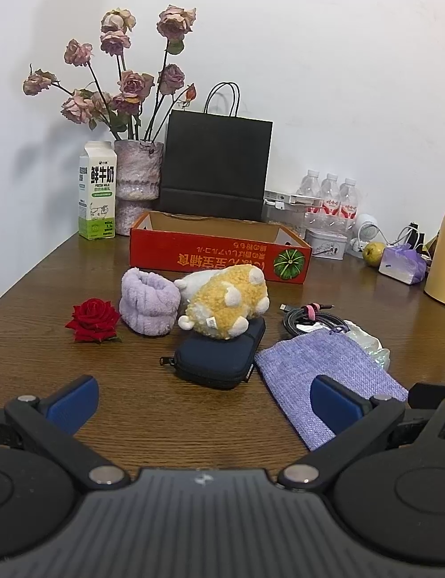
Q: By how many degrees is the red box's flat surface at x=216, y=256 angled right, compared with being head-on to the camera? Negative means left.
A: 4
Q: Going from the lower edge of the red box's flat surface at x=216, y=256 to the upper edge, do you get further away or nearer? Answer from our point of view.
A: Nearer.
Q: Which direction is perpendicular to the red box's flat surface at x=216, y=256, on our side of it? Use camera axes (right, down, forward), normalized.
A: [0.08, 0.41, -0.91]
